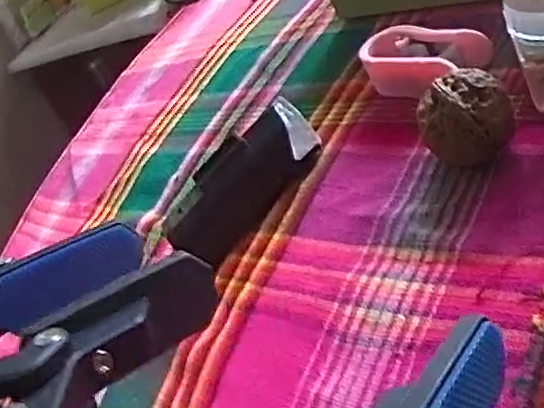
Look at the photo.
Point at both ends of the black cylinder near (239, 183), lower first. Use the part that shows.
(178, 255) and (304, 115)
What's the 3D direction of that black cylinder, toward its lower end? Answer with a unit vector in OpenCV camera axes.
[-0.71, 0.71, 0.02]
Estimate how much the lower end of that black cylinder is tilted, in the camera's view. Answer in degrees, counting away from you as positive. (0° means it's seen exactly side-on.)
2
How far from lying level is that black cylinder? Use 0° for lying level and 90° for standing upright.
4°.
